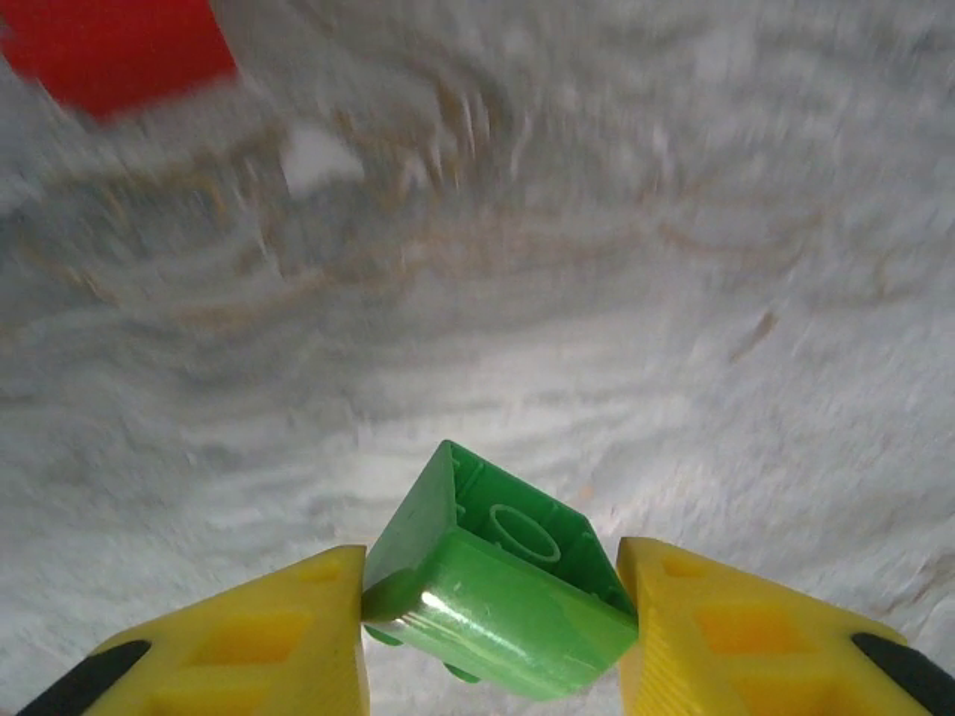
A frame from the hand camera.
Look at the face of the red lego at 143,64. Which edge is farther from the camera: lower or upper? Lower
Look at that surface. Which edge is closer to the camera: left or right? Left
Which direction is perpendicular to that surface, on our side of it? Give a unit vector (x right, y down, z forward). (0.40, 0.90, 0.16)
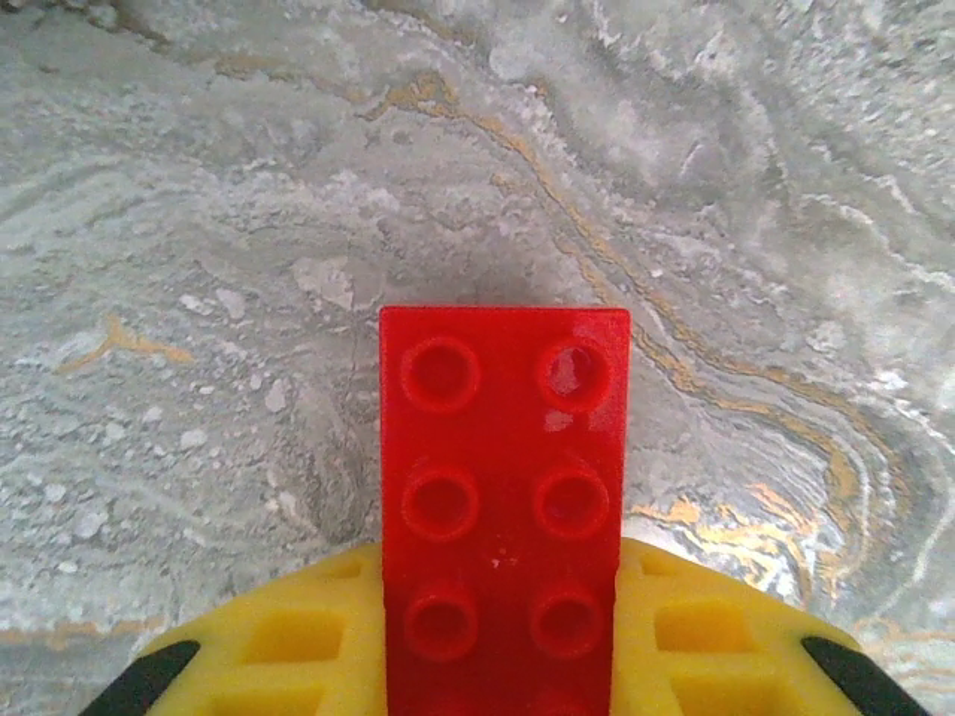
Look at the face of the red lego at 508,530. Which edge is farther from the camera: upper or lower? Lower
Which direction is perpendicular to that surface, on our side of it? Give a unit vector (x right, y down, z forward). (0.01, 0.11, -0.99)
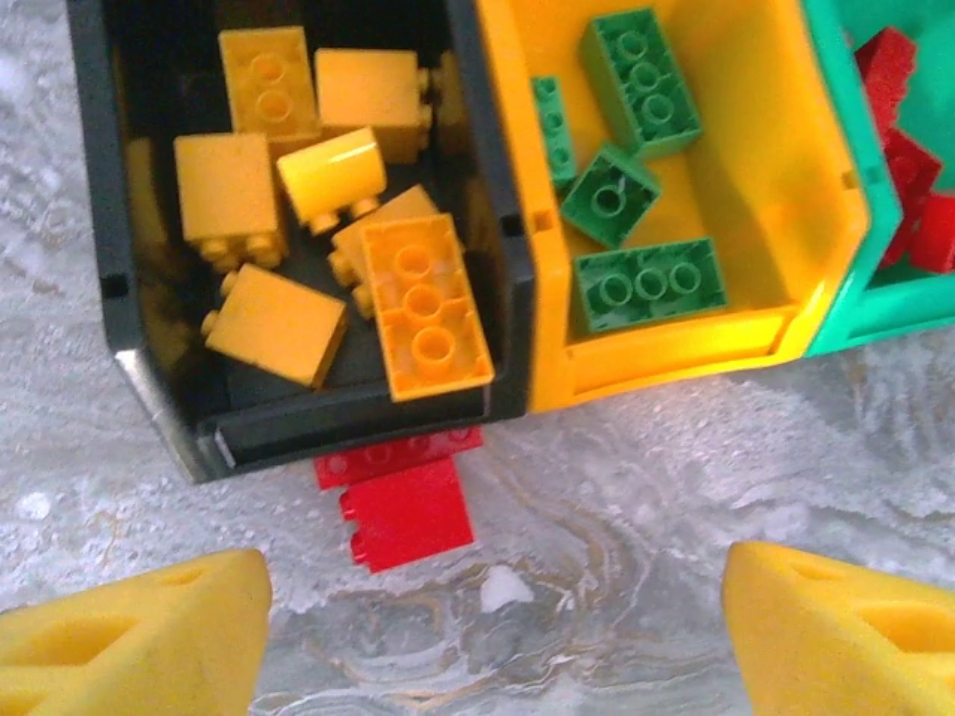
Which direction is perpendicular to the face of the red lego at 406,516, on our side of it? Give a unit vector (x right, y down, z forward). (0.15, -0.16, -0.98)
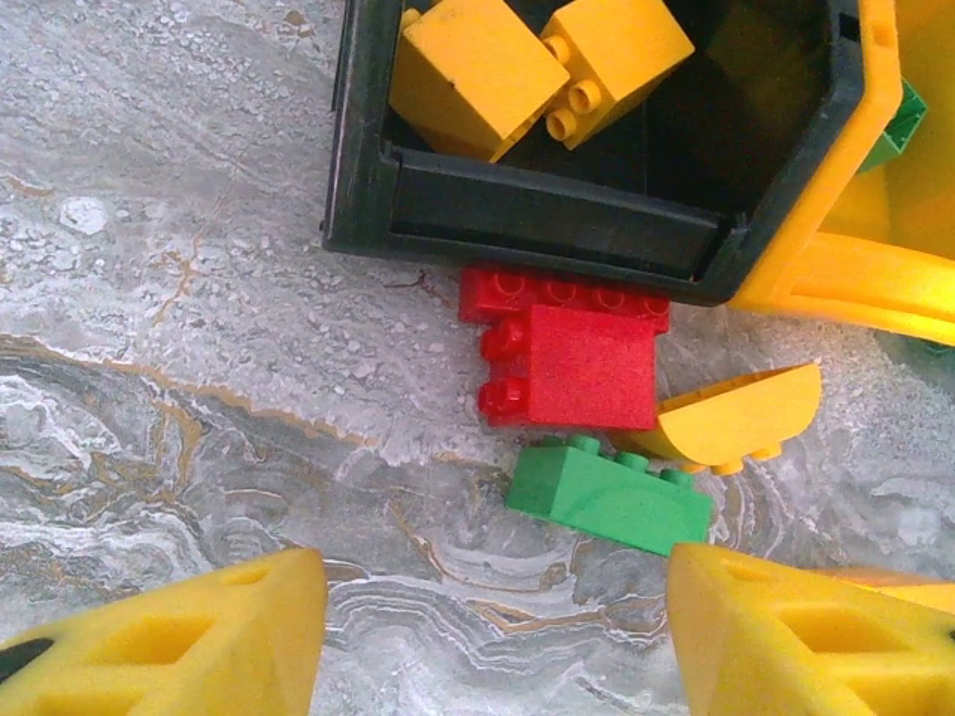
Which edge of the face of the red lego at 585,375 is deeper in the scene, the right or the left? Right
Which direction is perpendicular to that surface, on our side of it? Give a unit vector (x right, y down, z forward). (0.30, -0.16, -0.94)
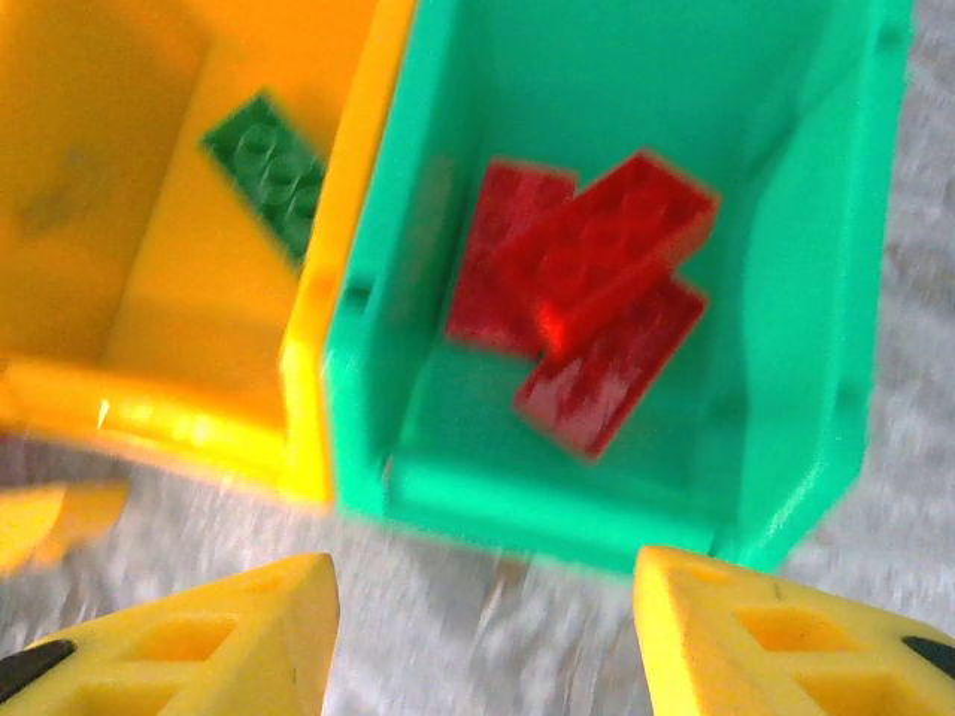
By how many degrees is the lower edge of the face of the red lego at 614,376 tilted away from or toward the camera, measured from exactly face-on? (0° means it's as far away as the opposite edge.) Toward by 9 deg
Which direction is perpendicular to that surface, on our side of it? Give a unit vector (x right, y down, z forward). (-0.09, -0.19, -0.98)
